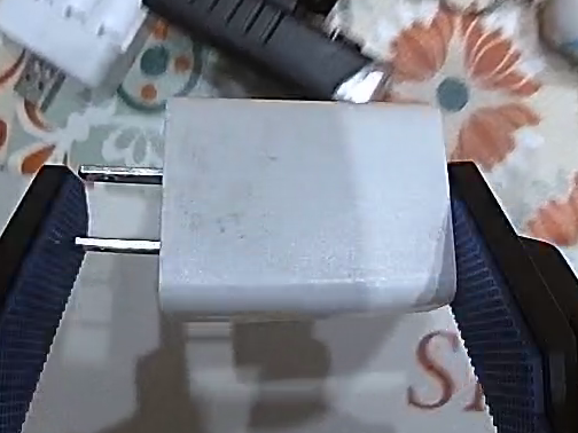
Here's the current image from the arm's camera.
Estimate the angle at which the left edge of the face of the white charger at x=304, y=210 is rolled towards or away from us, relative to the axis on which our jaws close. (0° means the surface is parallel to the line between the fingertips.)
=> Towards us by 1°.
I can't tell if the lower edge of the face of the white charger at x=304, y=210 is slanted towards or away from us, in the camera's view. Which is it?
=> Towards us.
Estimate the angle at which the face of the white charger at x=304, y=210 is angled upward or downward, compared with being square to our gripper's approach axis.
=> Upward by 43°.
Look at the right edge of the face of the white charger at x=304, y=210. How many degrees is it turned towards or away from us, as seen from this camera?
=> Away from us by 5°.
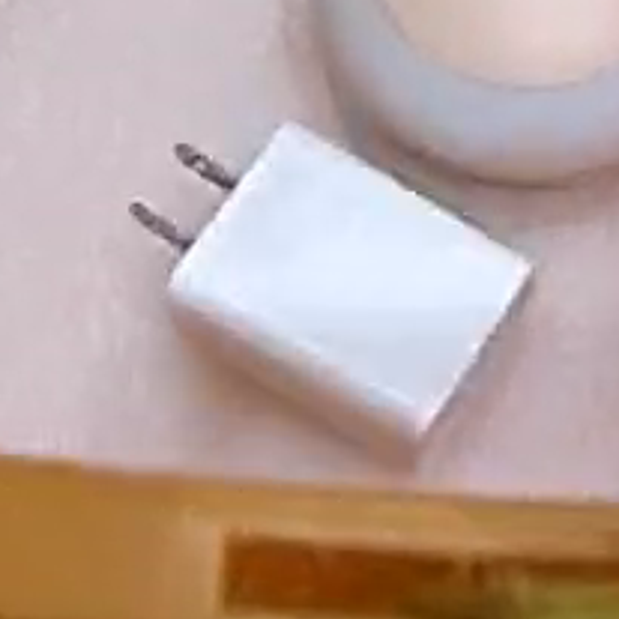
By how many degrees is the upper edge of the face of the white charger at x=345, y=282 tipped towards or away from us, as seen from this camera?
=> Away from us by 17°.
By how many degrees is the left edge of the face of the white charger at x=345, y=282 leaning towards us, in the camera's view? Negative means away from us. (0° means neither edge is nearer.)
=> -3
